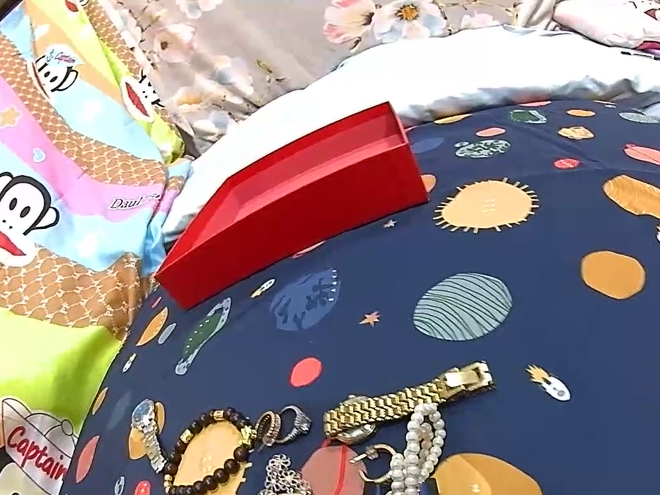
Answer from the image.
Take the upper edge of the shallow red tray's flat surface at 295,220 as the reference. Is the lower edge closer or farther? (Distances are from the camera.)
farther
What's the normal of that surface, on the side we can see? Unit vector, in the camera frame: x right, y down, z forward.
x=-0.04, y=0.53, z=-0.85
